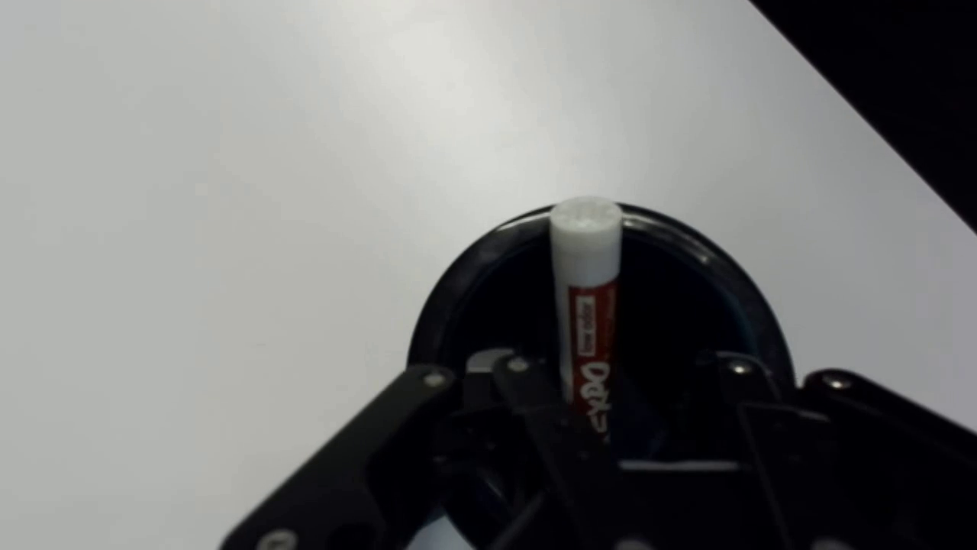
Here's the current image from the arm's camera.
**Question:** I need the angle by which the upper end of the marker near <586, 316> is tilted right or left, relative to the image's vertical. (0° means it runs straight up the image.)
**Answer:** 1° left

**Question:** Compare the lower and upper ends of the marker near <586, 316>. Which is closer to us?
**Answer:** upper

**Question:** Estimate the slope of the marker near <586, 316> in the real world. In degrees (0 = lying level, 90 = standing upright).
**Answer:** 46°

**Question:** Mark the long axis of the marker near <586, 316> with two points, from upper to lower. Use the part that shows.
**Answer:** <584, 197> and <588, 440>

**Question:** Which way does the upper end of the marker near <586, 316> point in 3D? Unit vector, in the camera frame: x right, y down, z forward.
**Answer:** [-0.11, -0.83, -0.54]

